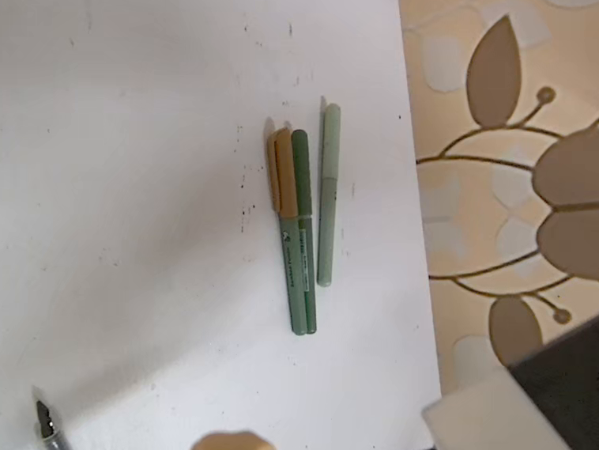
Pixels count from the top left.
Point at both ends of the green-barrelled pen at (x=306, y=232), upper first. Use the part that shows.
(x=300, y=130) and (x=312, y=333)

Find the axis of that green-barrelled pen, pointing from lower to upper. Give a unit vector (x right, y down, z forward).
x=-0.07, y=-1.00, z=-0.04

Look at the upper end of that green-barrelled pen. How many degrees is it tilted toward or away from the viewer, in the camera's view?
toward the viewer by 3 degrees

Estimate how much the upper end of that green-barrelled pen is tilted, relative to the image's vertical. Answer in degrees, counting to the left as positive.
3

